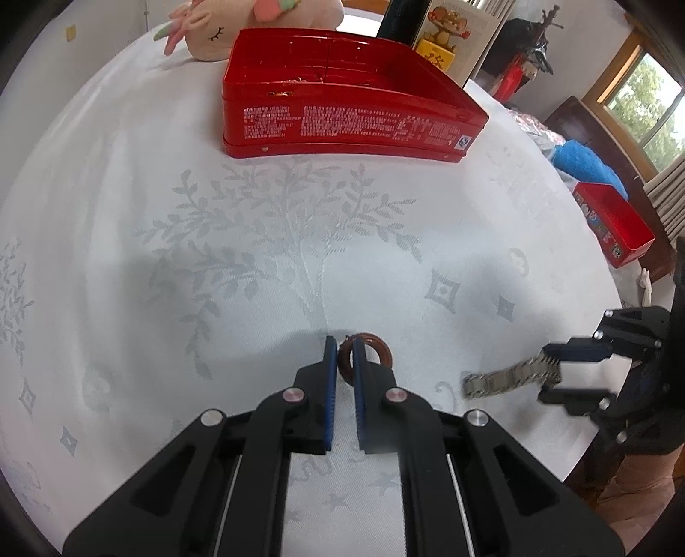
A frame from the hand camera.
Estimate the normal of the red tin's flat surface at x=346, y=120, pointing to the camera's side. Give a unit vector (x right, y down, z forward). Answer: (0.24, 0.89, -0.38)
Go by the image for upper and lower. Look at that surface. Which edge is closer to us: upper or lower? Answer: Upper
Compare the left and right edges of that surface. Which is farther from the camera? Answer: Right
